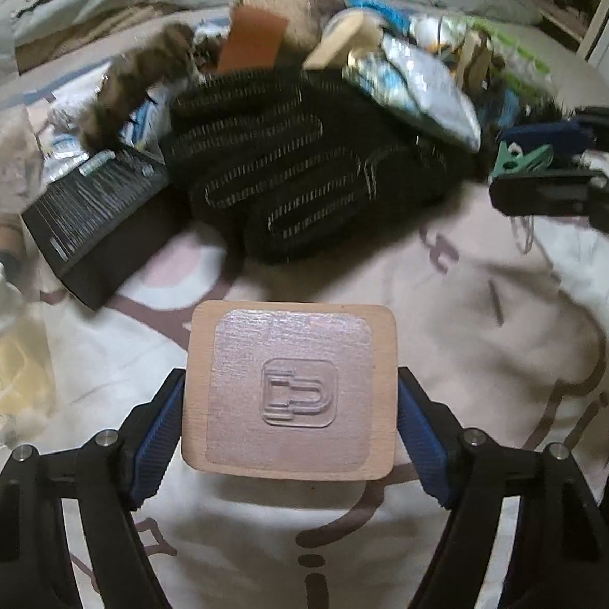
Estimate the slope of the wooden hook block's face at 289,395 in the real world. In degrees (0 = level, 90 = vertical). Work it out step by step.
Normal (right, down, forward): [0.02, -0.26, -0.96]
Up: [0.05, -0.37, -0.93]
Result: 7°
